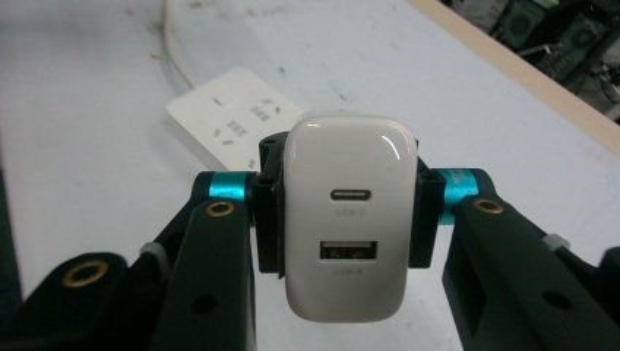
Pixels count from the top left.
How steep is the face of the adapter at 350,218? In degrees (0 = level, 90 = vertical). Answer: 45°
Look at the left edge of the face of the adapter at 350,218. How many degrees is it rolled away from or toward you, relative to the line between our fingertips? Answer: away by 1°
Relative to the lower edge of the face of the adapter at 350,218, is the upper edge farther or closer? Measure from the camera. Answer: closer
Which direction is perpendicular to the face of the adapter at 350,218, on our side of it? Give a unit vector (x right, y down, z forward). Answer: x=-0.01, y=0.18, z=-0.98
